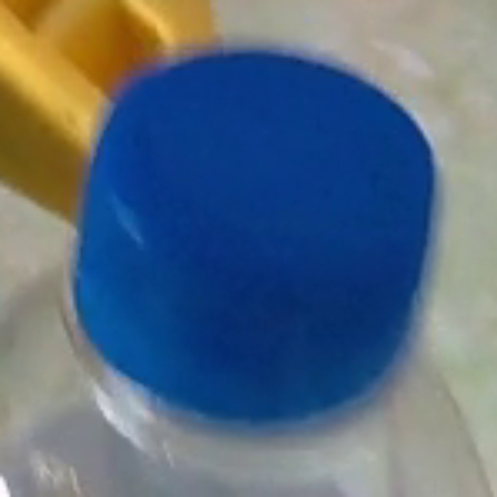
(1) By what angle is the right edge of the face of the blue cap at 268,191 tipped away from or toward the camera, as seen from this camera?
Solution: 10 deg away from the camera
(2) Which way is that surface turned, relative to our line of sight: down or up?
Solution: up
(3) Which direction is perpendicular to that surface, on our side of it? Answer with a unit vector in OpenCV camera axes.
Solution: x=0.12, y=-0.65, z=-0.75
